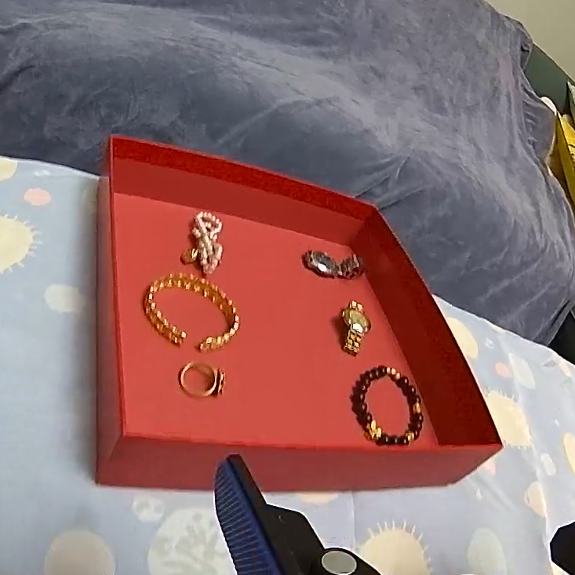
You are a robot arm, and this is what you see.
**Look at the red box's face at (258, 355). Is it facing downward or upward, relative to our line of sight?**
up

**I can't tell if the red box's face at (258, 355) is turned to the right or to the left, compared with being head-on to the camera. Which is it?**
right

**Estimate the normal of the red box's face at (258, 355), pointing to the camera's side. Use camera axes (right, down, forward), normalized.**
[0.45, -0.70, -0.56]

